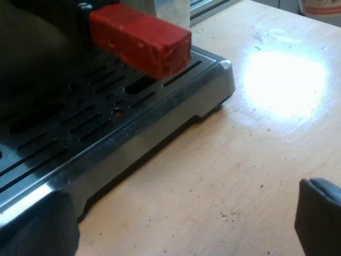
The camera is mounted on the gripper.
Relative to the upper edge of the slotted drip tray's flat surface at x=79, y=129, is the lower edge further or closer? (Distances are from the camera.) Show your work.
Normal (right, down, forward): [-0.02, -0.75, -0.66]
Result: closer
